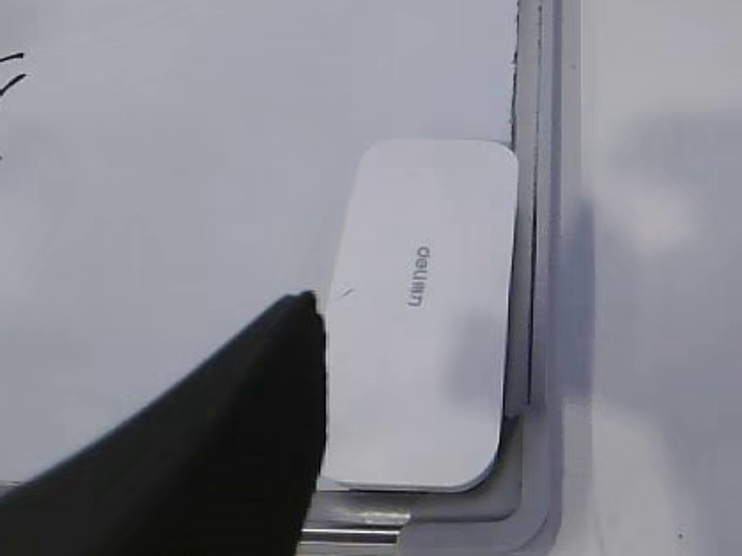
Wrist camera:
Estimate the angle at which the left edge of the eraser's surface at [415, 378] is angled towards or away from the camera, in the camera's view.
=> away by 4°
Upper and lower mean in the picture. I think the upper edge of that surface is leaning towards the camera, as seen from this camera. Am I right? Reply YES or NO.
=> NO
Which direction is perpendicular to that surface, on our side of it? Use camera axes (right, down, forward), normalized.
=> x=-0.11, y=-0.46, z=-0.88
